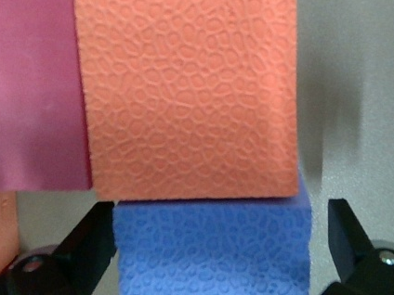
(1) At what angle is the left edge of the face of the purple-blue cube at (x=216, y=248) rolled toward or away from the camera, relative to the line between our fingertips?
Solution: away from the camera by 2 deg
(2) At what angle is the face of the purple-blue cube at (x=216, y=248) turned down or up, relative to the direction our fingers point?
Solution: down by 2 deg
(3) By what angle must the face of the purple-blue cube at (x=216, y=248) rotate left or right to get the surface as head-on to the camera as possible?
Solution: turn it right by 6 deg
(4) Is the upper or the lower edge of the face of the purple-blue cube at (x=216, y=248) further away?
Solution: the lower edge
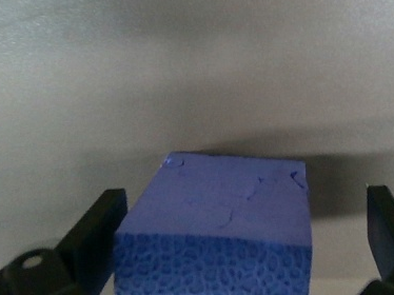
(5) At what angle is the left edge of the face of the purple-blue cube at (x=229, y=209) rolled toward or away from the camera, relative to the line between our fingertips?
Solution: toward the camera by 4 deg
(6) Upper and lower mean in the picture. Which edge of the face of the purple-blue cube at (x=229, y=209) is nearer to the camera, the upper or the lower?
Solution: the lower edge
